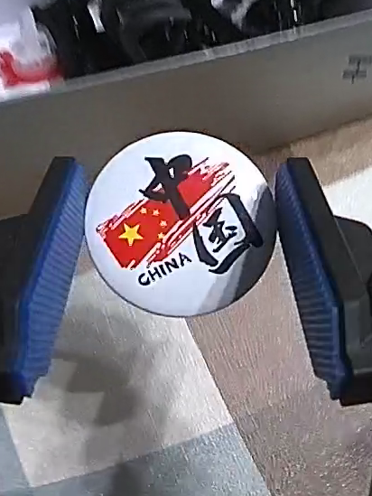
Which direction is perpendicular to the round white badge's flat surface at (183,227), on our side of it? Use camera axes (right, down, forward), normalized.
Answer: x=0.03, y=-0.14, z=-0.99
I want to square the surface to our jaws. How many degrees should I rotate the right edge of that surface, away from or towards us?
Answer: 0°
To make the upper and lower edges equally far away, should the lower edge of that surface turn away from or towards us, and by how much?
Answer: Turn it 10° away from us
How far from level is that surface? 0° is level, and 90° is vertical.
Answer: 15°
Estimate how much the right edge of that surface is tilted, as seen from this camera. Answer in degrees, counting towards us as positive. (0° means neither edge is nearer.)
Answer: -2
